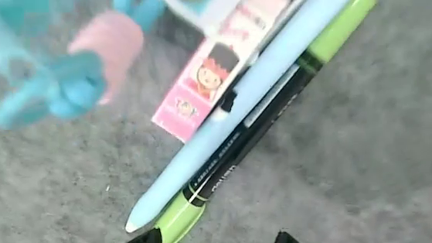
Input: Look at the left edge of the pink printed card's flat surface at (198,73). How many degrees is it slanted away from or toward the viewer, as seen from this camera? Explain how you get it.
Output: Normal (right, down, forward): [0.11, 0.27, -0.96]
Result: toward by 4 degrees
